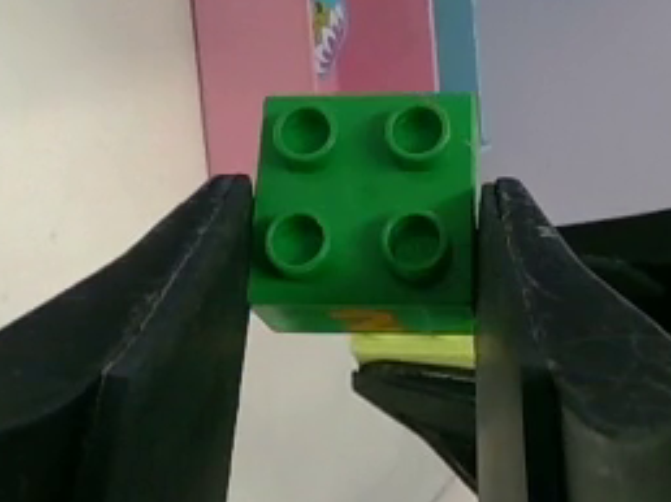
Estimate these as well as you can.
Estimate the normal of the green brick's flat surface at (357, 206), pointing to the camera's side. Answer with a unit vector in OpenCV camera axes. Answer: x=-0.14, y=-0.22, z=-0.97
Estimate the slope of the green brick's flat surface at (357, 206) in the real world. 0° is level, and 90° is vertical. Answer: 70°.
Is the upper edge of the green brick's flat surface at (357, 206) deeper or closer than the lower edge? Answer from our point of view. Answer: Deeper.
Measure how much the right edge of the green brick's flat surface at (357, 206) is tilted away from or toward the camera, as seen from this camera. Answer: 7° toward the camera.
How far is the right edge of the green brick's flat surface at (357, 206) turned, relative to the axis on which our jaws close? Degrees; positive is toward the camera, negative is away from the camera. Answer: 5
